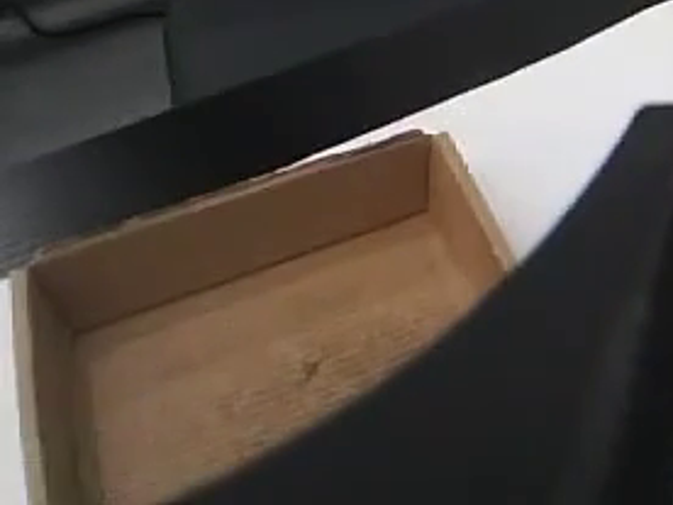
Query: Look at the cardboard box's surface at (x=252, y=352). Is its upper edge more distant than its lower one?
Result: yes
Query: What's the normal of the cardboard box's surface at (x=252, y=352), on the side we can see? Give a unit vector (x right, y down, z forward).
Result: [-0.16, -0.68, -0.71]
